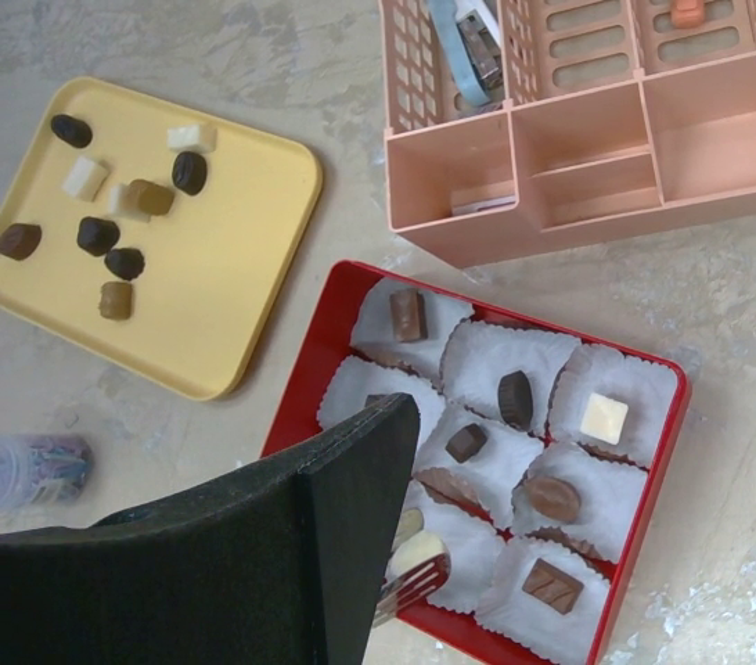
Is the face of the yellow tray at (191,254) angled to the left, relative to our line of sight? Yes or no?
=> yes
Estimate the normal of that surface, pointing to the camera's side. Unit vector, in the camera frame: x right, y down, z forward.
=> (-0.53, -0.16, -0.83)
